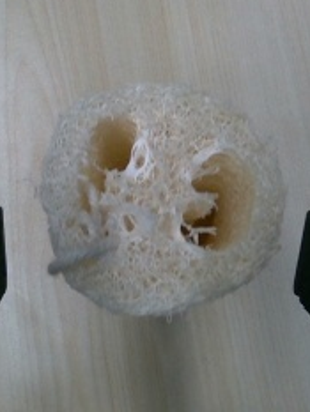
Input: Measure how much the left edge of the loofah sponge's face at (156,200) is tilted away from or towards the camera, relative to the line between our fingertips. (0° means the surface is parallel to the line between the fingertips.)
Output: 1° away
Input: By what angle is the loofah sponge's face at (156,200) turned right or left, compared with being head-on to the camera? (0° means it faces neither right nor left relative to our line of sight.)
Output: 6° right
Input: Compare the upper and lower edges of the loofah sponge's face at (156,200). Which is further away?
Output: Upper
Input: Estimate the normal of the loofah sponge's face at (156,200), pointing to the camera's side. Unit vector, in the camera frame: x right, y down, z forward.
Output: (0.09, -0.26, -0.96)
